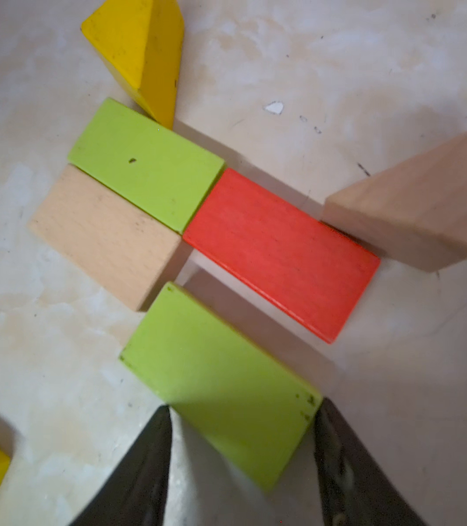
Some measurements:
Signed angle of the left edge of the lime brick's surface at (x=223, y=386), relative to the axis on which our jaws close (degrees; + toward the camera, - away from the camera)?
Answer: -10
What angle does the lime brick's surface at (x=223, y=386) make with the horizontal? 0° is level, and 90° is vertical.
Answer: 1 degree
